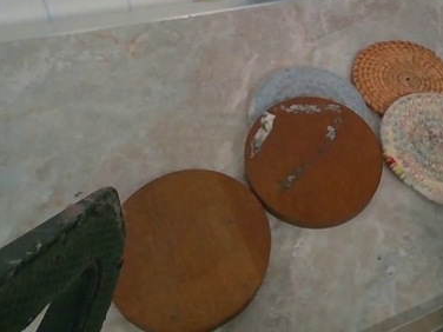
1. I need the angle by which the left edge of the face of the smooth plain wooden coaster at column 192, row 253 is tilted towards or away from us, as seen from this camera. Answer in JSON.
{"direction": "away", "degrees": 4}
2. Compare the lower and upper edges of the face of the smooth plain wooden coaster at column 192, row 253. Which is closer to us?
Lower.
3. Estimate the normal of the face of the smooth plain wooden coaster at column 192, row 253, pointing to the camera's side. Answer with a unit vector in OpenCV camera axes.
[-0.02, -0.52, -0.85]
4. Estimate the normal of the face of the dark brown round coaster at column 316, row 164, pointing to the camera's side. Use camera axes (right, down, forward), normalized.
[-0.02, -0.44, -0.90]
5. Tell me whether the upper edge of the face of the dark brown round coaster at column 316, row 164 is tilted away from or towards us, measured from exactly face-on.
Away.
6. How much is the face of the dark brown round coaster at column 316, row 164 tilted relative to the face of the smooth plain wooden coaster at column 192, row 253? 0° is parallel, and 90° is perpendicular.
5 degrees.
